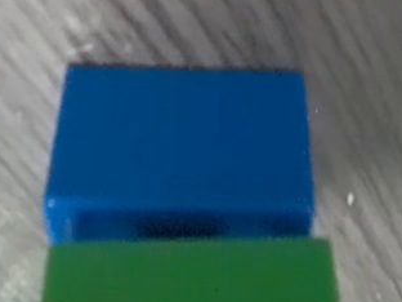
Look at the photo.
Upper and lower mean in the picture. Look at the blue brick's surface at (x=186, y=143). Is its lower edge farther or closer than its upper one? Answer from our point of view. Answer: Closer
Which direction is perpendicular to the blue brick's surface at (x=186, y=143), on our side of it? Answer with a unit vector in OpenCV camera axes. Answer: [0.02, -0.50, -0.86]
